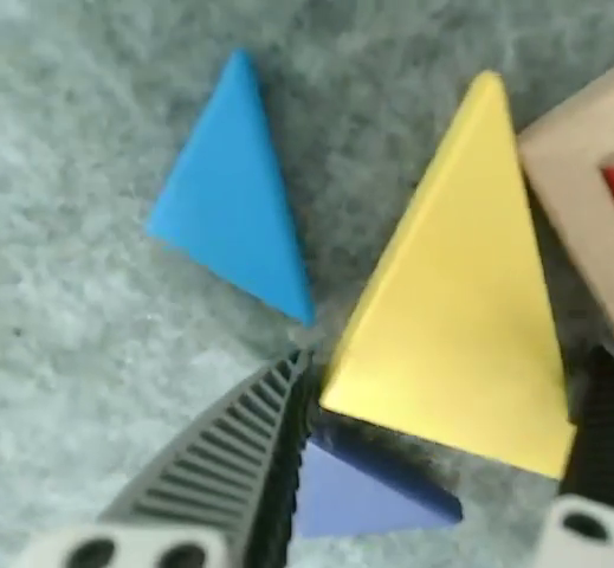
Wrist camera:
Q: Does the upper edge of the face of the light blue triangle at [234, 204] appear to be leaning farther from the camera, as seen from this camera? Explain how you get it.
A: Normal (right, down, forward): x=-0.11, y=0.39, z=-0.91
Result: No
